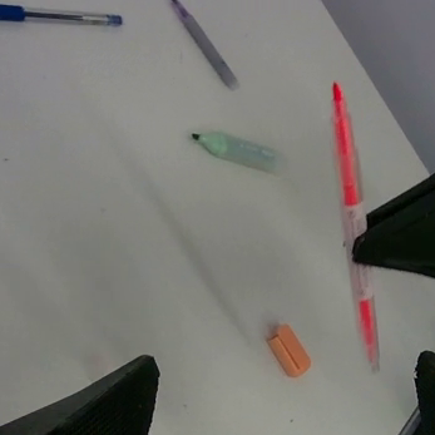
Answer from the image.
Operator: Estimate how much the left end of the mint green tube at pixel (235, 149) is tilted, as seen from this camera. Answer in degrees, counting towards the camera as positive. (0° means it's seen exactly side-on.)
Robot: 26
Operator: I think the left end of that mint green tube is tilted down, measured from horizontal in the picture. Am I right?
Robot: no
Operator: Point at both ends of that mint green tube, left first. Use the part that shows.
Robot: (192, 135) and (277, 163)
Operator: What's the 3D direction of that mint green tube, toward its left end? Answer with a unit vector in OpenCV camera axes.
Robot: x=-0.88, y=-0.19, z=-0.44
